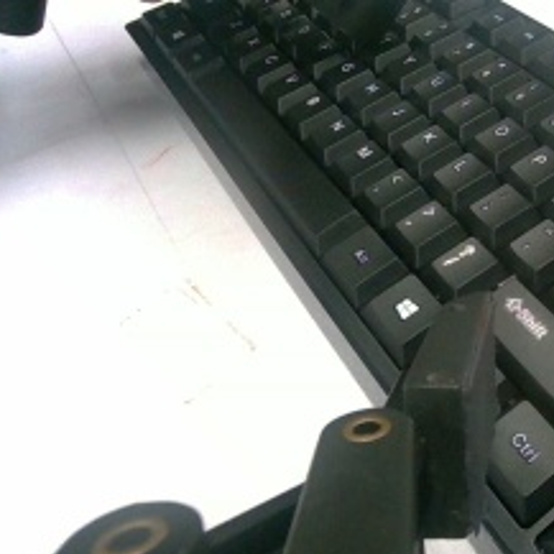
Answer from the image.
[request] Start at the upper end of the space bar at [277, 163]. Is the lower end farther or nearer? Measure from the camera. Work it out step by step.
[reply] Ends: lower [339, 241]; upper [207, 72]
Axis, upper to lower (right, down, forward): [0.34, 0.59, -0.73]
Result: nearer
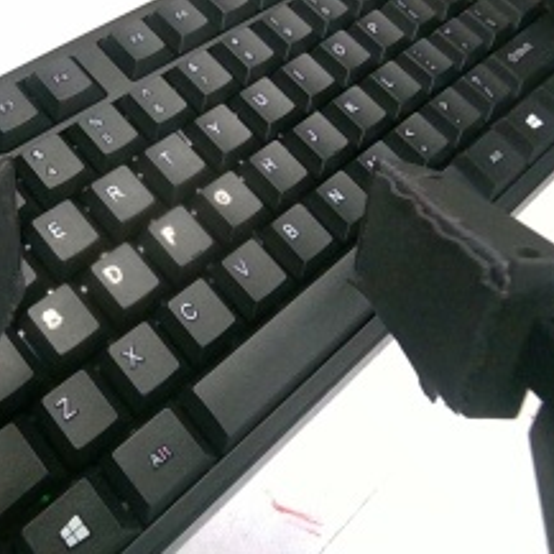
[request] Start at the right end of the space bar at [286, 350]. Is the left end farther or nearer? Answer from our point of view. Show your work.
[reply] Ends: left [199, 429]; right [373, 270]
Axis, right to left (right, down, forward): [-0.66, 0.56, -0.50]
Result: nearer
